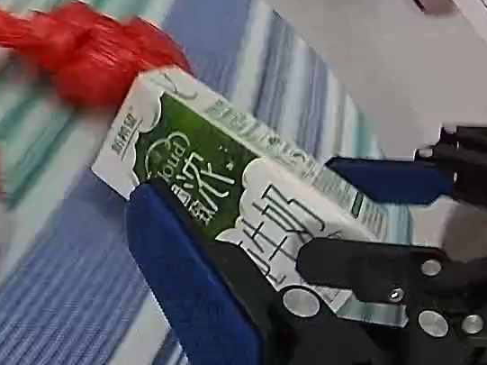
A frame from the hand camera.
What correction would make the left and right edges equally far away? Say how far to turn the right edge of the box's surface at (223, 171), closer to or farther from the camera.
Turn it 19 degrees farther from the camera
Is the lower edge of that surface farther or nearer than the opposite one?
Farther
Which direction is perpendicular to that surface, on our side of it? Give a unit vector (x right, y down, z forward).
[-0.29, 0.23, -0.93]
